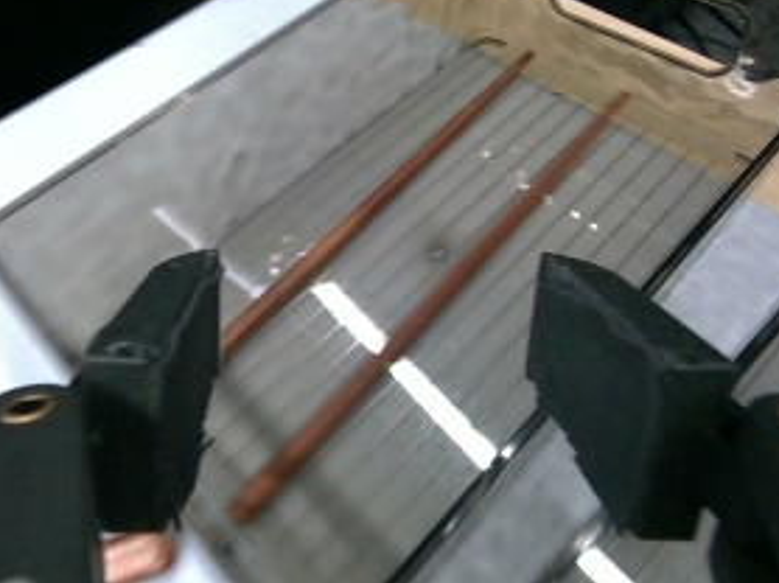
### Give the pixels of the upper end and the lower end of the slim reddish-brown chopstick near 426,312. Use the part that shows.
625,95 and 234,520

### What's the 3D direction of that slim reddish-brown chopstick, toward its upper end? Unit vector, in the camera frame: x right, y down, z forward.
x=0.64, y=-0.67, z=0.38

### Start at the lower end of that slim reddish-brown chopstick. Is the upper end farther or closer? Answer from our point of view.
farther

